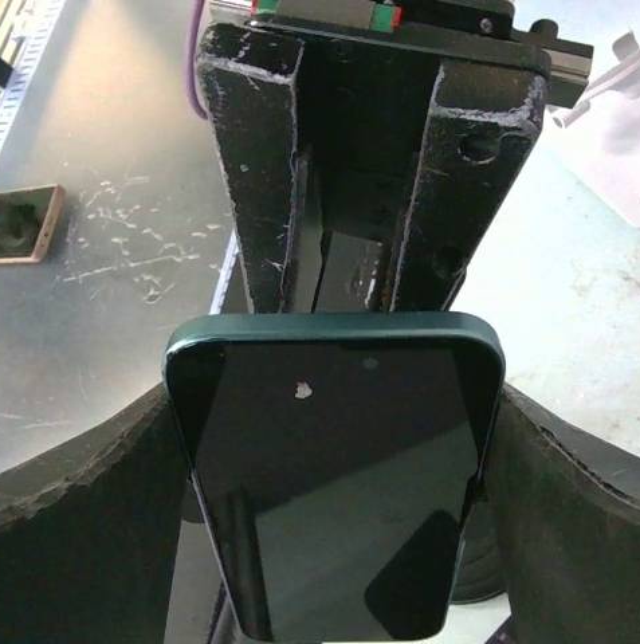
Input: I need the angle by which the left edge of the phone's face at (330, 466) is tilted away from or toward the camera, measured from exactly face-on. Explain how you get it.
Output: Normal (right, down, forward): (-0.03, 0.59, -0.81)
Result: away by 1 degree
